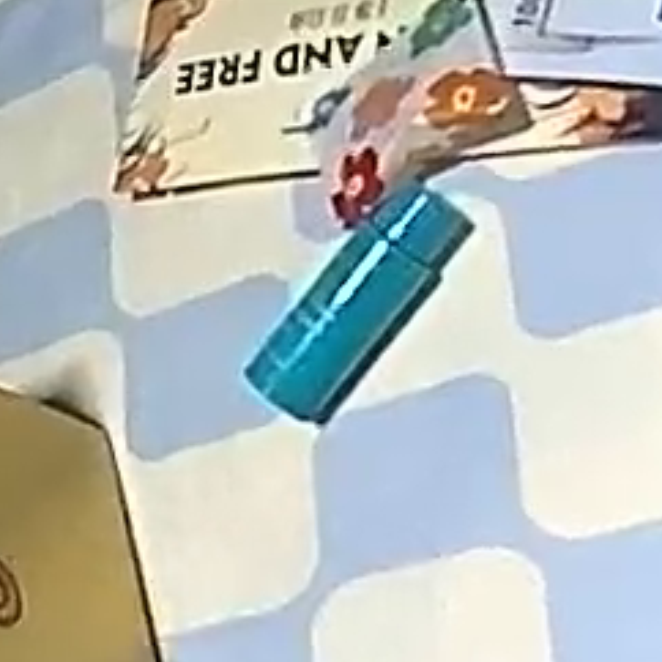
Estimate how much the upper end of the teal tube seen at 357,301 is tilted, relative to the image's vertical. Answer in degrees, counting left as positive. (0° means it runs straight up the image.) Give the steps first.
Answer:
Ends: upper 445,192; lower 269,410
Result: -39
